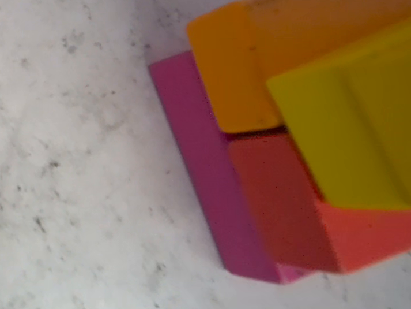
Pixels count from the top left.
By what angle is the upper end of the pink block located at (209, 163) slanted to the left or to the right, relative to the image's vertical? 20° left
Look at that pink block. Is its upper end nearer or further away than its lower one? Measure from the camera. nearer
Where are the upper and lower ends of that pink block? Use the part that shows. (171, 57) and (252, 284)
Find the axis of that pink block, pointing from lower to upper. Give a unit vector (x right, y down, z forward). [-0.25, -0.95, -0.18]
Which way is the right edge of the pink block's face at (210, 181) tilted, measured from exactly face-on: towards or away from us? towards
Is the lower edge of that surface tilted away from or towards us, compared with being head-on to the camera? away
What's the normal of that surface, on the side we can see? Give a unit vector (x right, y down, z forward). [-0.65, 0.30, -0.70]
